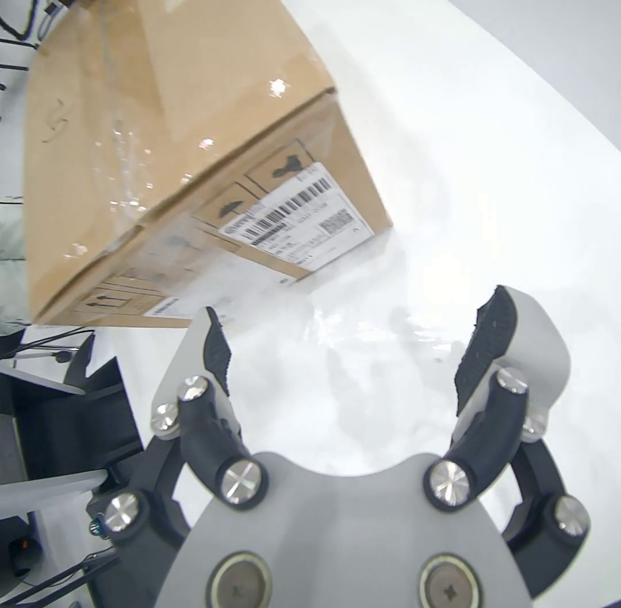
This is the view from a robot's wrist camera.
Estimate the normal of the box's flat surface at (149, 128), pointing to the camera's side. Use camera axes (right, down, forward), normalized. x=-0.43, y=-0.11, z=-0.90
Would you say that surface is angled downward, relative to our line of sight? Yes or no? No.
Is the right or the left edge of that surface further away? The left edge.
